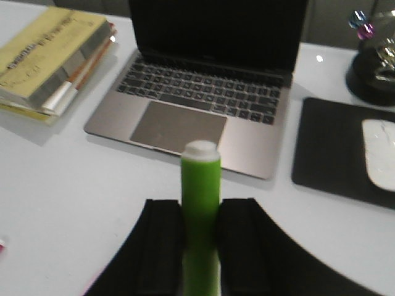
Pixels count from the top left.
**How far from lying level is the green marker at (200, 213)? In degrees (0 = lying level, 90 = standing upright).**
51°

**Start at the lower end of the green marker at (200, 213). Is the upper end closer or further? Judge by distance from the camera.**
closer

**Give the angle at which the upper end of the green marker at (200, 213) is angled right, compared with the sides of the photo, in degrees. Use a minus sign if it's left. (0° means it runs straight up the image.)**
0

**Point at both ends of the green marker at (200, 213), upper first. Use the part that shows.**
(200, 140) and (200, 295)

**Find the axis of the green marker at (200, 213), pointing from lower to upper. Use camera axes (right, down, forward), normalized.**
(0.00, -0.95, -0.32)

